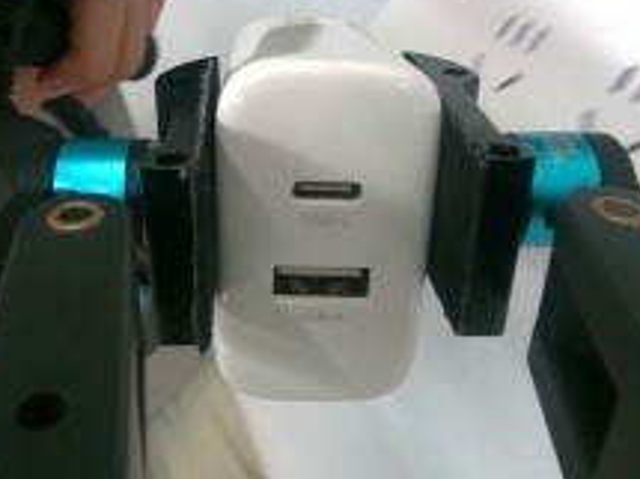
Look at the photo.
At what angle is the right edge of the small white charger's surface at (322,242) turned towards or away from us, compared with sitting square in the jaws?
Towards by 2 deg.
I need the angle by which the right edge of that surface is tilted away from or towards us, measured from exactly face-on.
Away by 4 deg.
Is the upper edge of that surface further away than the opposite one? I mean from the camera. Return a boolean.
False
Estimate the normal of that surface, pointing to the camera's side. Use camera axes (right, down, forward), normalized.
x=0.06, y=0.41, z=-0.91
